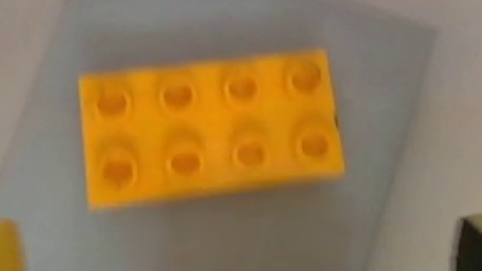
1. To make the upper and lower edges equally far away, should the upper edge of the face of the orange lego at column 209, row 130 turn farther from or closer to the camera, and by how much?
turn it 2 degrees closer to the camera
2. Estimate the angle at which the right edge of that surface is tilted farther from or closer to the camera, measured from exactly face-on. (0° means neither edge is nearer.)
4 degrees farther
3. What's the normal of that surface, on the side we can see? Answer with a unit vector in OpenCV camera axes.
x=0.12, y=-0.02, z=-0.99
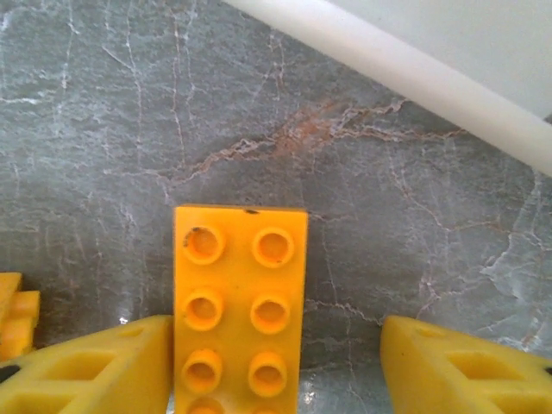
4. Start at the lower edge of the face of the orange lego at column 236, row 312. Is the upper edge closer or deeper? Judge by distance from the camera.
closer
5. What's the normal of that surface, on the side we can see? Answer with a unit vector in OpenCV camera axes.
x=0.00, y=0.11, z=-0.99
